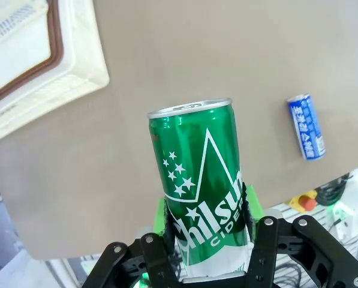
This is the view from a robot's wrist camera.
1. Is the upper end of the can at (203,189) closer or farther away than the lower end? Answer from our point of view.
closer
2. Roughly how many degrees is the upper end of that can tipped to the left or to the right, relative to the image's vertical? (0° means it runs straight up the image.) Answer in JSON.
{"direction": "left", "degrees": 9}
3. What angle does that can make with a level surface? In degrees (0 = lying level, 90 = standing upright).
6 degrees
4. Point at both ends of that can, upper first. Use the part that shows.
(190,103) and (216,276)
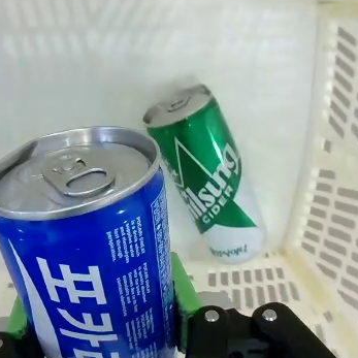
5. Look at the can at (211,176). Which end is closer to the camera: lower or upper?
upper
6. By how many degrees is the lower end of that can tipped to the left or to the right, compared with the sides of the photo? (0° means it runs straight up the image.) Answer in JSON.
{"direction": "right", "degrees": 22}
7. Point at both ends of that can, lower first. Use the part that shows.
(242,260) and (174,94)
